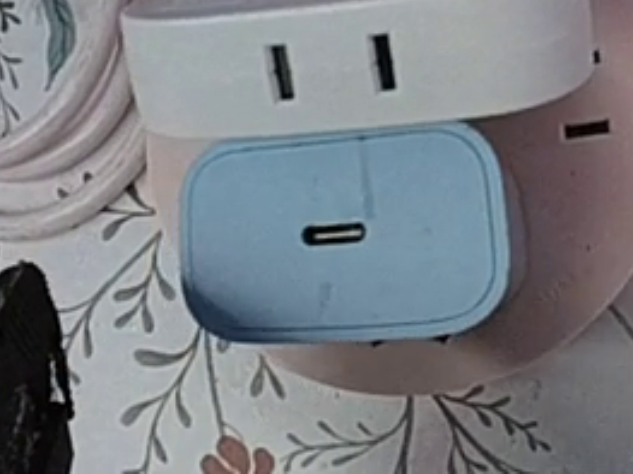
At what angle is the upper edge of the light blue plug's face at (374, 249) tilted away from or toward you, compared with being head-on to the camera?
away from me by 1 degree
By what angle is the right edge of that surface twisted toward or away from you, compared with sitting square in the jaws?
toward me by 13 degrees
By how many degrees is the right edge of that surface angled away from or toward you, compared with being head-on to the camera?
toward me by 12 degrees
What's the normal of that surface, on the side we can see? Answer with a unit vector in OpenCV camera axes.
[-0.28, -0.04, -0.96]
